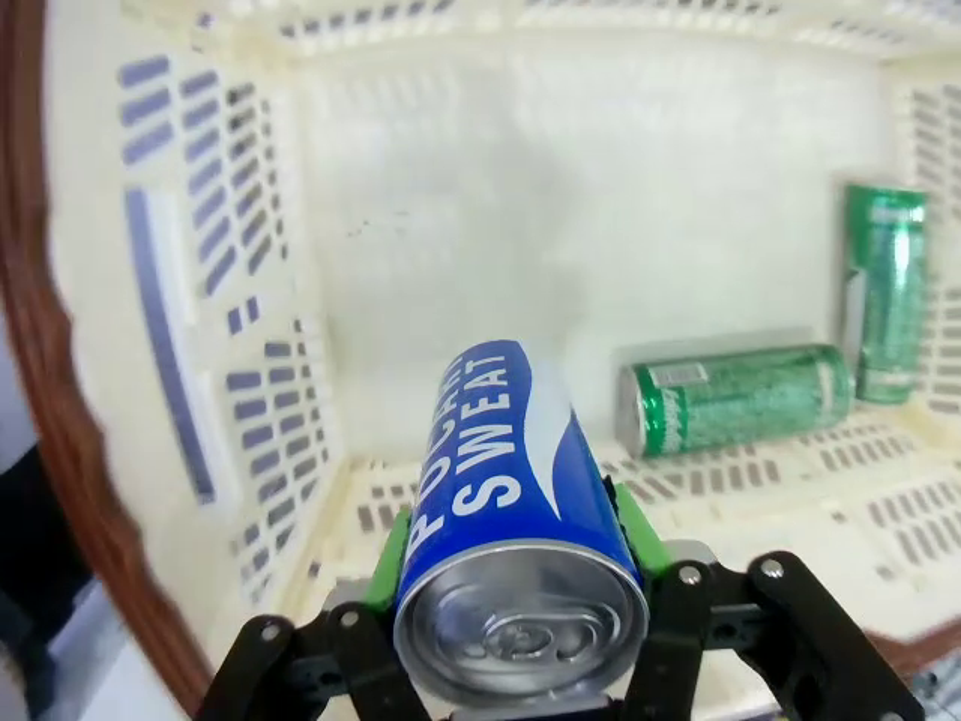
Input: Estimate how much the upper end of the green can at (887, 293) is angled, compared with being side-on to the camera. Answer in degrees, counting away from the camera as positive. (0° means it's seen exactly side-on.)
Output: -12
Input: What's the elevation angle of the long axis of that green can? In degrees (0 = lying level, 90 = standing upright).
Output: 2 degrees.
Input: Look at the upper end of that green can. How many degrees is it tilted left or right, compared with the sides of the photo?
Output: 0 degrees.
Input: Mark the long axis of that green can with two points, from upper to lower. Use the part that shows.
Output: (883, 184) and (881, 402)
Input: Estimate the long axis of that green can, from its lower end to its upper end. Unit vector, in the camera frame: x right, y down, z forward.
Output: (-0.17, -0.95, -0.28)
